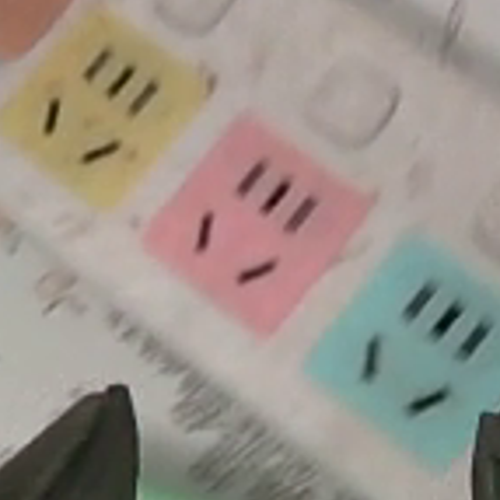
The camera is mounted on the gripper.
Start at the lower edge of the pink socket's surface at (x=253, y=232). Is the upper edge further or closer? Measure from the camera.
further
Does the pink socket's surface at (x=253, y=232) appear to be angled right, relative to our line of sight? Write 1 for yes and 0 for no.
0
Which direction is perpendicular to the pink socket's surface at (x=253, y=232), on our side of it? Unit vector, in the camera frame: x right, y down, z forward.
[-0.19, -0.28, -0.94]
